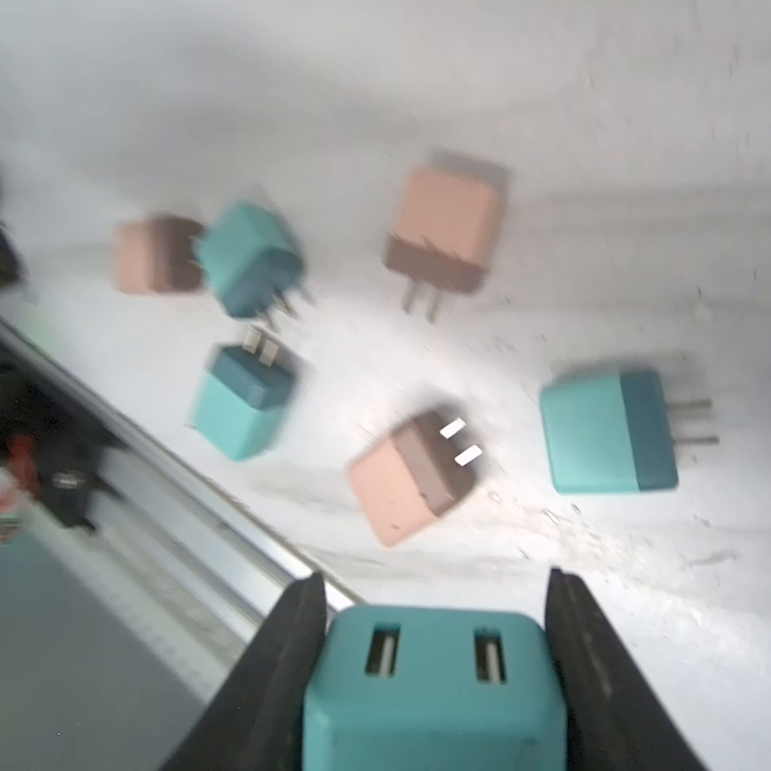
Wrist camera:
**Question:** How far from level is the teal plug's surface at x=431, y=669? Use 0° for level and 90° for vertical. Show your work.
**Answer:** Normal (right, down, forward): [0.02, -0.96, -0.28]
Up: [-0.46, 0.08, -0.88]
Result: 80°

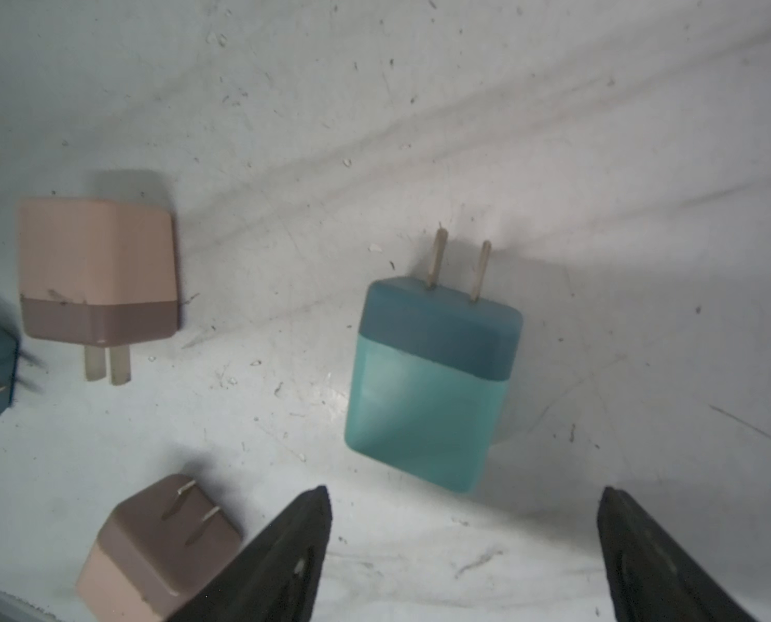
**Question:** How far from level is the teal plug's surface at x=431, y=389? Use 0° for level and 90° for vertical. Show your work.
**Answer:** Normal (right, down, forward): [-0.42, 0.13, -0.90]
Up: [-0.42, 0.11, -0.90]
Result: 1°

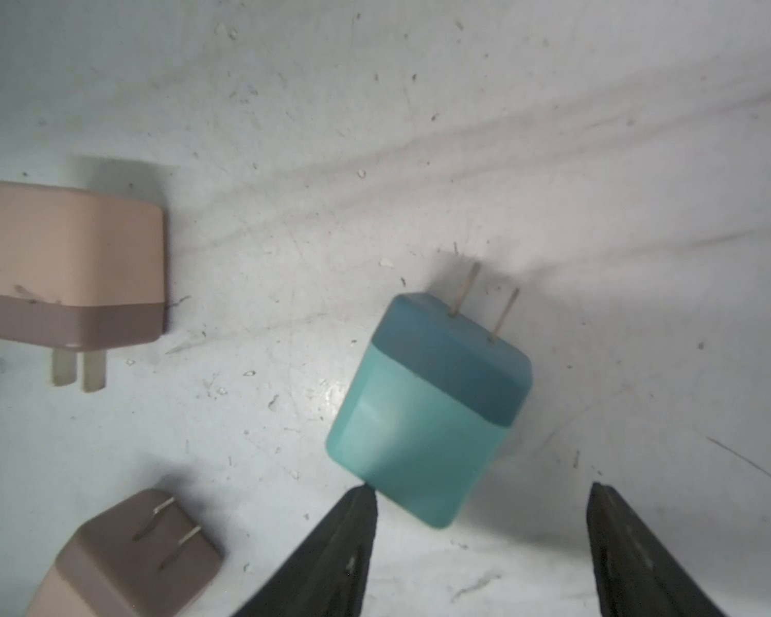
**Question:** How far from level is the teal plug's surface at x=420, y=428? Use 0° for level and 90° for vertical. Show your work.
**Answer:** Normal (right, down, forward): [-0.33, 0.08, -0.94]
Up: [-0.40, 0.09, -0.91]
Result: 5°

